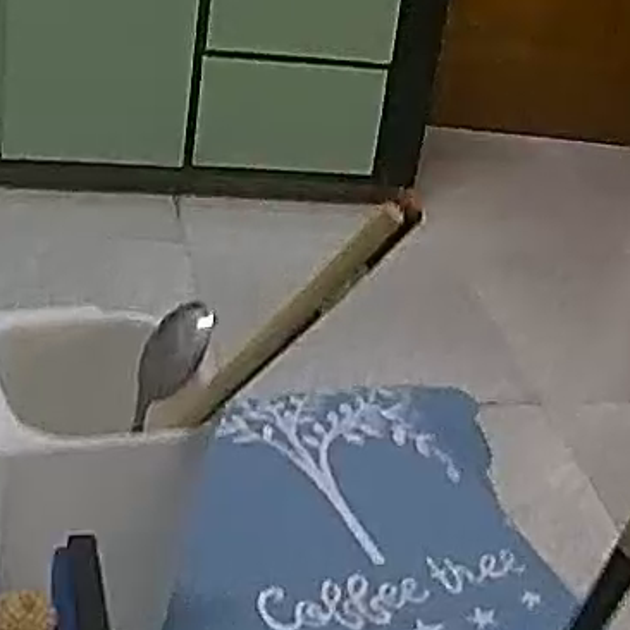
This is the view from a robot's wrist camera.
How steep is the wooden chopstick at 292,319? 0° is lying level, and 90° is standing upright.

59 degrees

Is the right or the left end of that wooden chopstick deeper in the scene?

The left end

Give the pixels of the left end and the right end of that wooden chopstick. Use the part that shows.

164,438 and 418,198

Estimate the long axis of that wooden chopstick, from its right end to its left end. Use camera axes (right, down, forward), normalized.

[-0.64, 0.59, 0.49]

